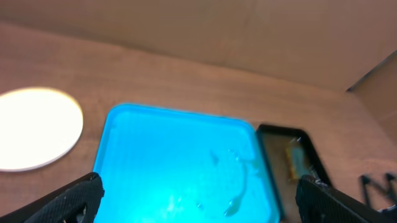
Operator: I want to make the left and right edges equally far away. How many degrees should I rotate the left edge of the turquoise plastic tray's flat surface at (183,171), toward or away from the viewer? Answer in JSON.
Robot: {"turn": "away", "degrees": 15}
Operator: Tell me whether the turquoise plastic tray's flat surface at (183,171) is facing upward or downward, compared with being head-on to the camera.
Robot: up
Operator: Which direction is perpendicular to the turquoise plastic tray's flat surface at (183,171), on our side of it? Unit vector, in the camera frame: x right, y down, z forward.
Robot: [0.31, -0.62, -0.72]
